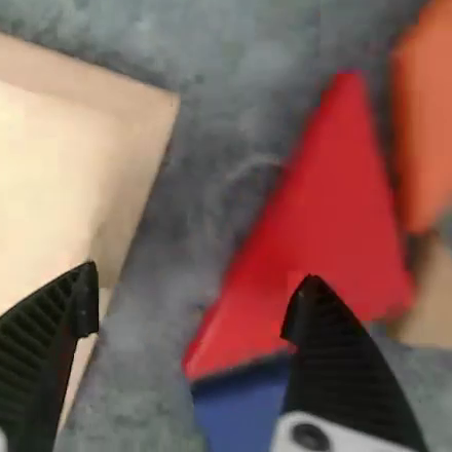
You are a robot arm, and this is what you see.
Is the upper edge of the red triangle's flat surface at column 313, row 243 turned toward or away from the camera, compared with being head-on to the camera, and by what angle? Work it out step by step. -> Normal (right, down, forward): x=0.22, y=0.33, z=-0.92
Result: Toward by 23 degrees
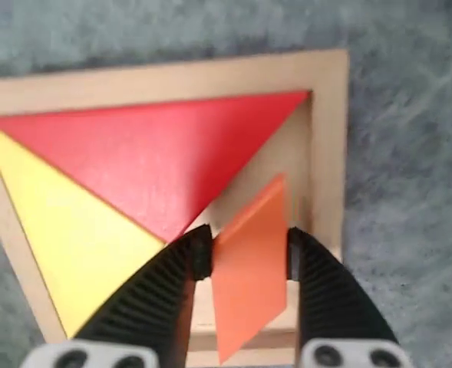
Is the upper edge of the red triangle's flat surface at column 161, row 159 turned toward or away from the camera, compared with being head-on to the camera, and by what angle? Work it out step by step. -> Normal (right, down, forward): x=-0.14, y=0.38, z=-0.91
Result: Toward by 20 degrees
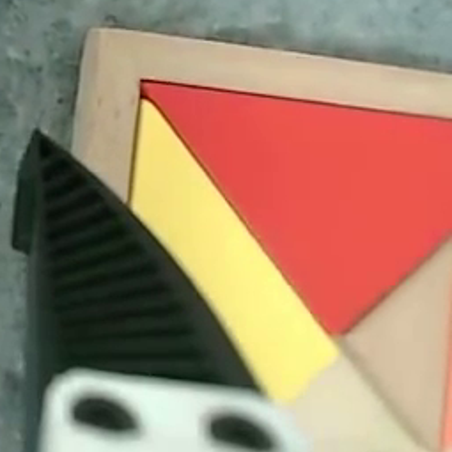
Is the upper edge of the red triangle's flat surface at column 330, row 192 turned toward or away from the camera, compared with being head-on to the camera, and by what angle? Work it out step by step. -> Normal (right, down, forward): x=0.44, y=0.17, z=-0.88
Result: Toward by 9 degrees
